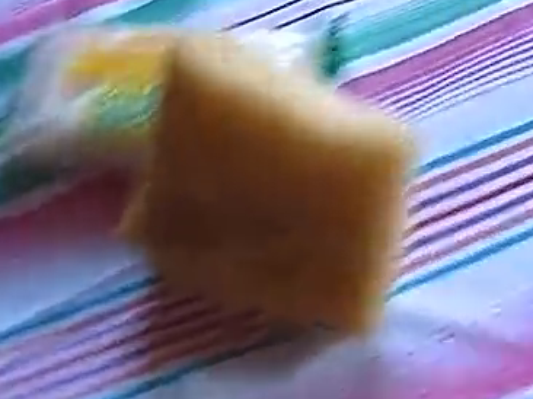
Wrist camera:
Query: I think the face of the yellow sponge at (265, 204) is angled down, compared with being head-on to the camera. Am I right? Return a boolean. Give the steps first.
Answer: Normal (right, down, forward): x=-0.34, y=0.39, z=-0.86
Result: true
